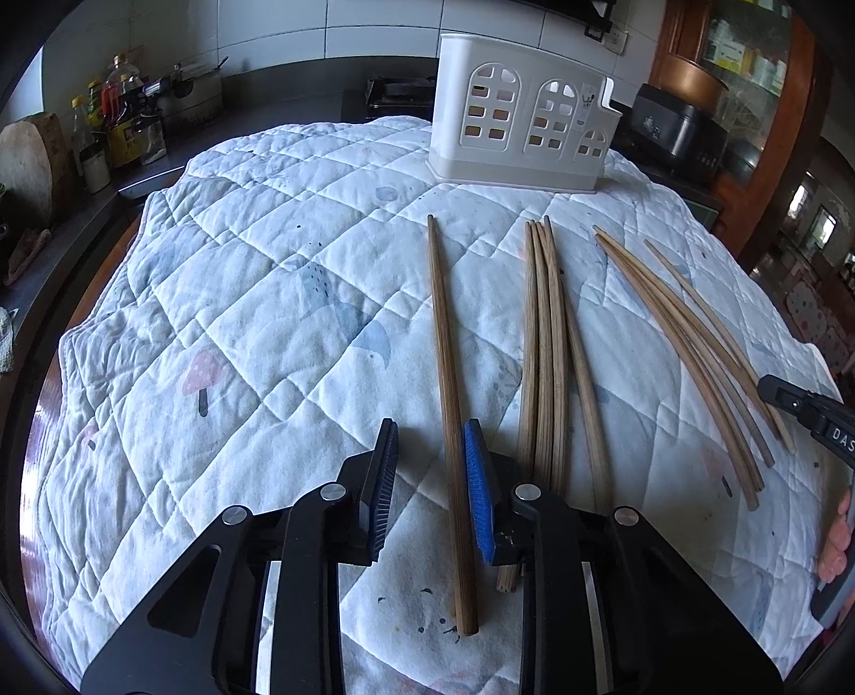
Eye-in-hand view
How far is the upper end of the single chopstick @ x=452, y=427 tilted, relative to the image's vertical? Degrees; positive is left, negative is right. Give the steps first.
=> Ends: upper x=431, y=214; lower x=468, y=635
Result: 5
